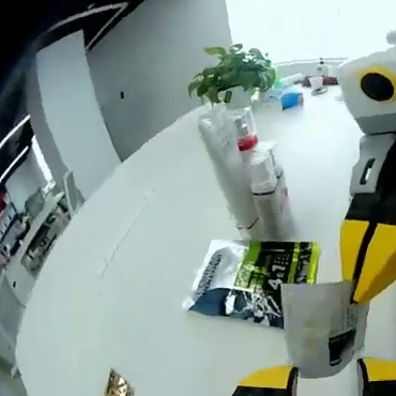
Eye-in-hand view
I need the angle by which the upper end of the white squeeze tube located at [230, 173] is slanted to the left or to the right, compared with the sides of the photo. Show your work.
Ends: upper [209, 107]; lower [256, 240]
Result: left by 20 degrees
